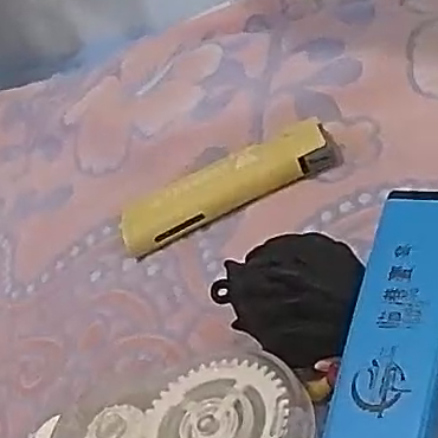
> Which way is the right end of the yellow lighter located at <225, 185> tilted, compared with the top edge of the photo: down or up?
Up
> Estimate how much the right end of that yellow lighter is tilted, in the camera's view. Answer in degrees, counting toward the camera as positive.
4
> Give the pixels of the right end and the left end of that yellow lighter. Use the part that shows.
<333, 135> and <120, 240>
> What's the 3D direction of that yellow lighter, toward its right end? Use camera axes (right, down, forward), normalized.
(0.90, -0.43, -0.10)
